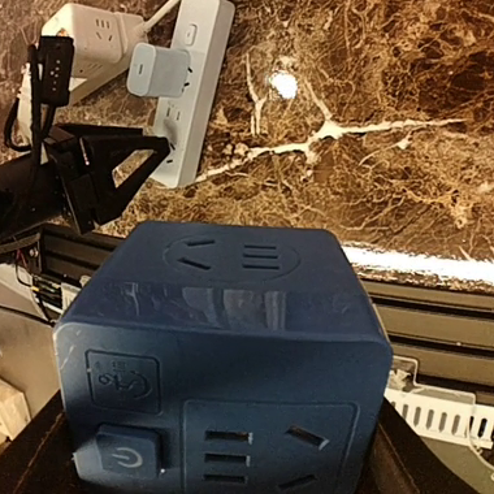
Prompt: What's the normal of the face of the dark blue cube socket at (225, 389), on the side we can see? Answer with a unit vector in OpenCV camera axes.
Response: [-0.01, 0.31, -0.95]

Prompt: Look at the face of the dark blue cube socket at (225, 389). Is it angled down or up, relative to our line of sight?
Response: down

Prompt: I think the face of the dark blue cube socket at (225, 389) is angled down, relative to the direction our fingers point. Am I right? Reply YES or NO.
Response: NO

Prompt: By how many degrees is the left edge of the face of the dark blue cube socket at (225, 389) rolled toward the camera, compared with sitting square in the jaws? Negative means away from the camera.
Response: -4

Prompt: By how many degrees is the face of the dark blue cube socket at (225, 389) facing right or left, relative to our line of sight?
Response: 4° left

